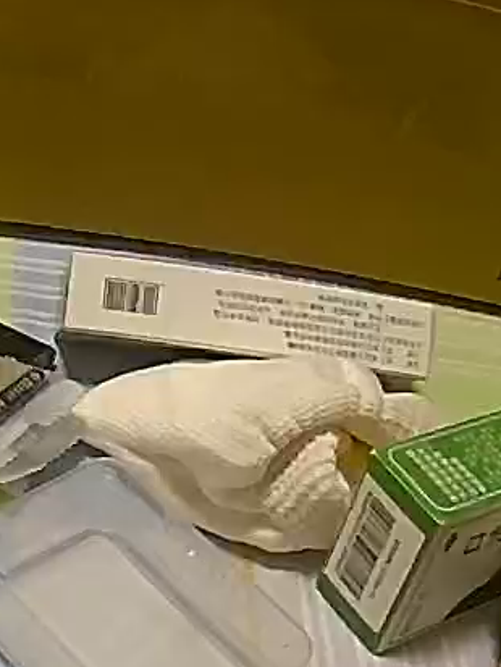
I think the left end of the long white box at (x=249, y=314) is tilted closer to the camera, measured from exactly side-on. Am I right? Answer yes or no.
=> yes
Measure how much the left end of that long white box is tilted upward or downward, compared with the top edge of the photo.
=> 7° upward
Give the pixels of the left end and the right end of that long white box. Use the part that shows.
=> (x=63, y=293) and (x=434, y=341)
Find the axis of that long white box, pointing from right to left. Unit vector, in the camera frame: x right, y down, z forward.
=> [-0.97, -0.11, -0.20]
